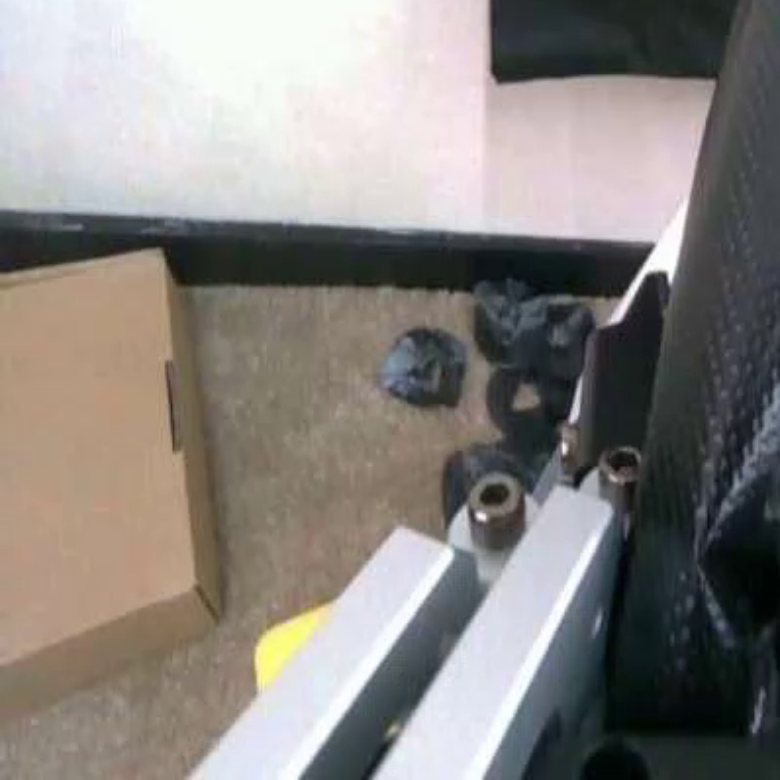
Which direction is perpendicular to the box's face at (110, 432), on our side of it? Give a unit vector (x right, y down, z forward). x=0.16, y=-0.47, z=-0.87
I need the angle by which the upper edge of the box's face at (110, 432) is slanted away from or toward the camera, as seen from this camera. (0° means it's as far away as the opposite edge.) 26 deg away from the camera
